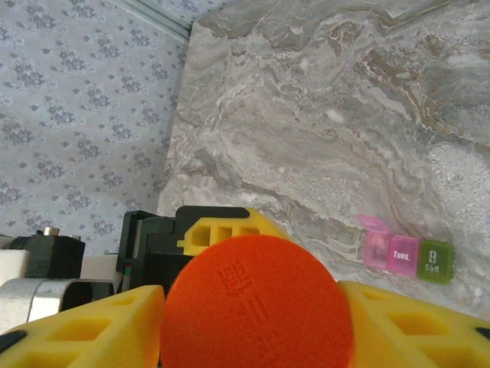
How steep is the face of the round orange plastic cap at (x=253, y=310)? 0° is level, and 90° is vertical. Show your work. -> Normal (right, down, forward): (-0.01, -0.28, -0.96)
Up: (-0.70, -0.14, -0.70)
Result: 44°
